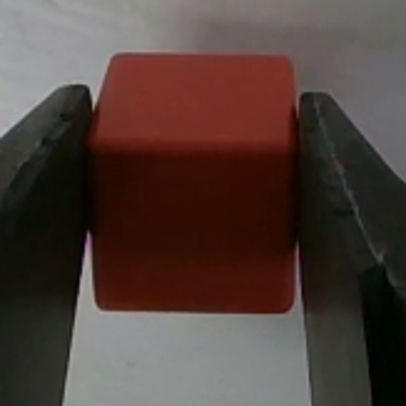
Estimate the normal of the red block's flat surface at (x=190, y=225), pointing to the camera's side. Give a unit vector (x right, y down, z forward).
(-0.06, 0.57, -0.82)
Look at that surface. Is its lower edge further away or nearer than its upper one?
Further away
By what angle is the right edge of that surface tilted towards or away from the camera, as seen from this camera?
Towards by 5°
